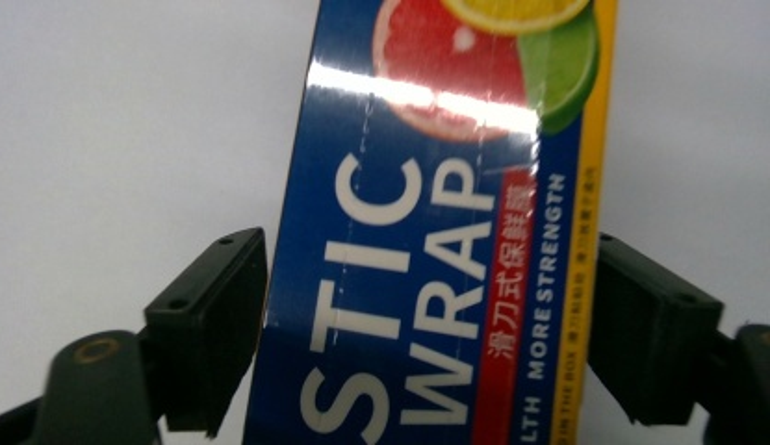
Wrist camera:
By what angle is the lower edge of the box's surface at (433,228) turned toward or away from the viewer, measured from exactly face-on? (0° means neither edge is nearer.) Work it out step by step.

Normal (right, down, forward): x=-0.07, y=-0.08, z=-0.99
Result: 4° toward the viewer

